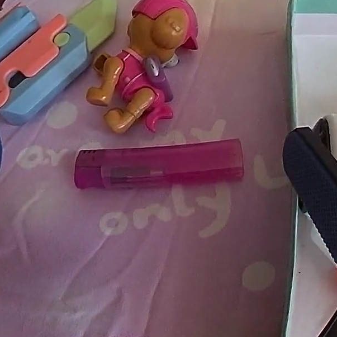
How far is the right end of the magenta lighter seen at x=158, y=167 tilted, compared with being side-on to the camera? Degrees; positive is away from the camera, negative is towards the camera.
-7
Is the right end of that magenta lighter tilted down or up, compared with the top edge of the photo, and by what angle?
4° up
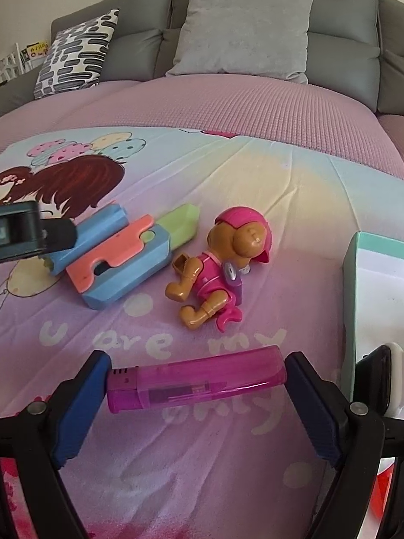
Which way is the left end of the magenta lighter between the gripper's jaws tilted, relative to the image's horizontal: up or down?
Down
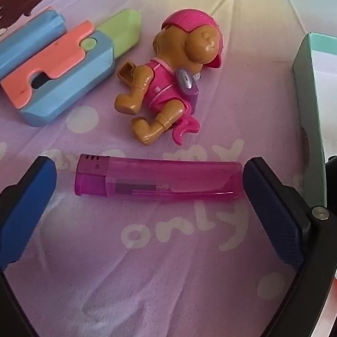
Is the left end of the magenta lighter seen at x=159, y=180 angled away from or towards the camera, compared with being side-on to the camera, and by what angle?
5° towards the camera
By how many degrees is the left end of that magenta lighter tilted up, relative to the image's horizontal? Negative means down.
3
